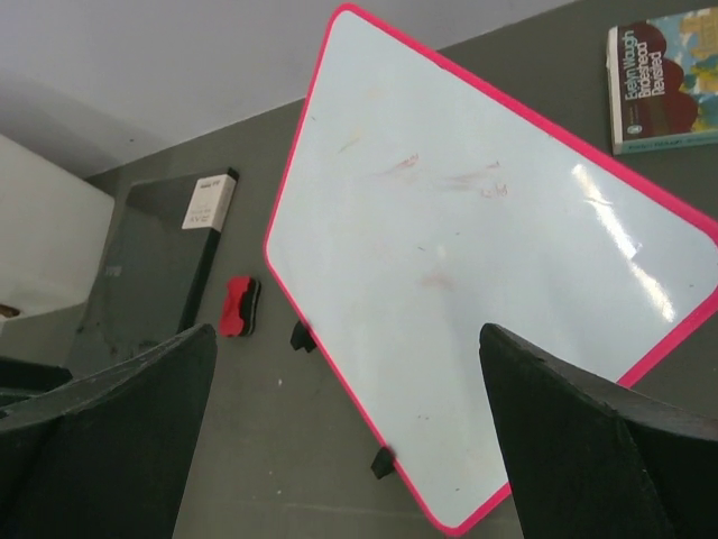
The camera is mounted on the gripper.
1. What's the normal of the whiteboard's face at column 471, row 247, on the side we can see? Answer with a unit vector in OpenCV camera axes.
(-0.78, 0.08, -0.62)
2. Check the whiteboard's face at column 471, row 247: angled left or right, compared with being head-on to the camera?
Left.
